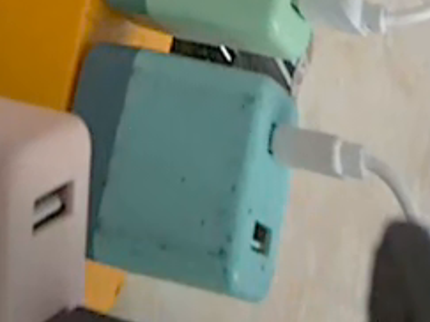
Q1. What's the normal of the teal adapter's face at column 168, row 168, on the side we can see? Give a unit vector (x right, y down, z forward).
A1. [-0.32, -0.14, -0.94]

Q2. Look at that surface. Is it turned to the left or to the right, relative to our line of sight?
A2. to the left

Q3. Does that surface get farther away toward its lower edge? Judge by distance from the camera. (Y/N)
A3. N

